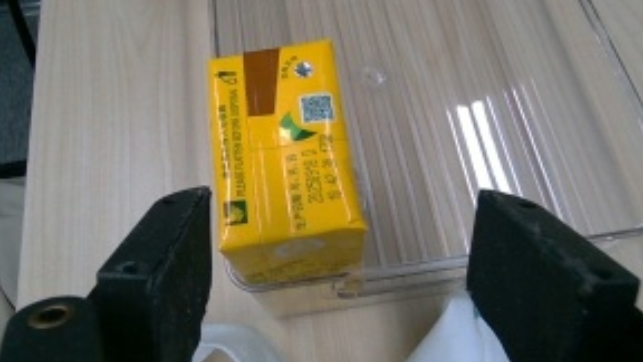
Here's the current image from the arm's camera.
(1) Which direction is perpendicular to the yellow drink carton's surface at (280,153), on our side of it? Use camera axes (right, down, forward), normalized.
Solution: (-0.04, -0.40, -0.92)
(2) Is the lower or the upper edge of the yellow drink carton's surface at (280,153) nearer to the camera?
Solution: lower
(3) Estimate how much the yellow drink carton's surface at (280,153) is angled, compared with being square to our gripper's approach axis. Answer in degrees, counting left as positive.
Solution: 8
